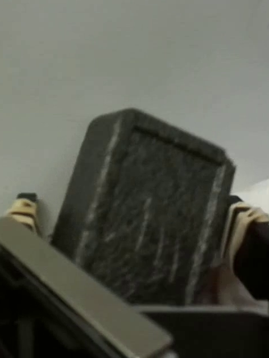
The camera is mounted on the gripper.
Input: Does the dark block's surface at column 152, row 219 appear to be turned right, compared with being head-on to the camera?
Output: yes
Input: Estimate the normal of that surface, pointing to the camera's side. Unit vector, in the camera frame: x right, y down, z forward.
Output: x=0.55, y=-0.02, z=-0.83
